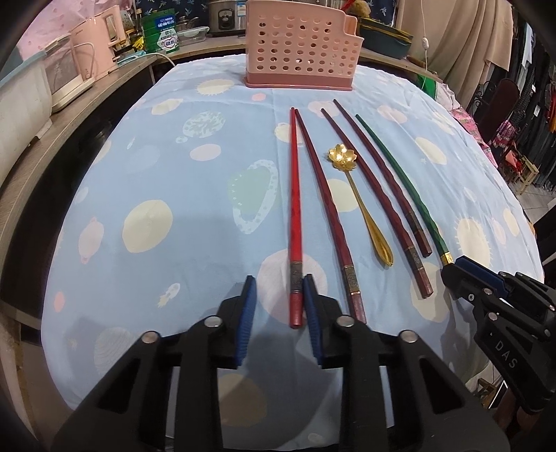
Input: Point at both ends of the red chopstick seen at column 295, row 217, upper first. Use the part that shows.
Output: column 292, row 107 and column 295, row 328
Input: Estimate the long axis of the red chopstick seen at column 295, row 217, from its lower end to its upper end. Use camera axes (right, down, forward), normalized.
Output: (0.03, -0.85, 0.52)
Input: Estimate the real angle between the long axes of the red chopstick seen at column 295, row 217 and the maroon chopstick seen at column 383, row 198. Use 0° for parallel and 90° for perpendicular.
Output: 14 degrees.
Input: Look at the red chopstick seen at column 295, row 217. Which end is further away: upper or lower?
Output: The upper end.
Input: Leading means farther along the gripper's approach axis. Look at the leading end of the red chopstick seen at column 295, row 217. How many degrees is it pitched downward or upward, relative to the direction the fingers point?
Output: 43 degrees upward.
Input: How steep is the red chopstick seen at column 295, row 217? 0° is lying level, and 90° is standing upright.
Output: 0 degrees.
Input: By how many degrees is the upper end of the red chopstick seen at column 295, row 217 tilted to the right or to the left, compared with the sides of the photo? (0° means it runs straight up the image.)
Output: 1 degree to the left.
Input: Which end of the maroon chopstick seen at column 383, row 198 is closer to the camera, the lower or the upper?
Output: The lower end.
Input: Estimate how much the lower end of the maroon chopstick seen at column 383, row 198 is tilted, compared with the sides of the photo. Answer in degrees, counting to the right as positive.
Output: 30
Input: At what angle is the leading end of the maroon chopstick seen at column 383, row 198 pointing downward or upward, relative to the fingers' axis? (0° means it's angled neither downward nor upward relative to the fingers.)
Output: 43 degrees upward.
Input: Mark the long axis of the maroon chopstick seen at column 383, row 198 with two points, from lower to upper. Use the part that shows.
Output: column 428, row 296 and column 321, row 109
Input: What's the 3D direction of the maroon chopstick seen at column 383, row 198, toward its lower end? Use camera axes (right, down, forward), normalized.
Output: (0.21, 0.83, -0.51)
